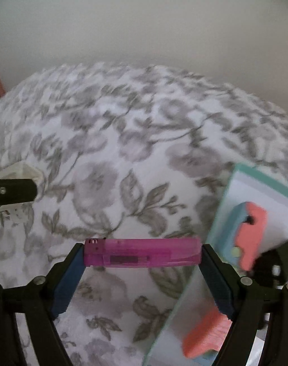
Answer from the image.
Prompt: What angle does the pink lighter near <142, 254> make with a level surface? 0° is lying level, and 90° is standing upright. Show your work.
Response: Ends: left <83, 252>; right <201, 251>
Axis, right to left (right, down, forward): [-1.00, 0.02, 0.00]
Up: [-0.07, -0.52, -0.85]
Result: 4 degrees

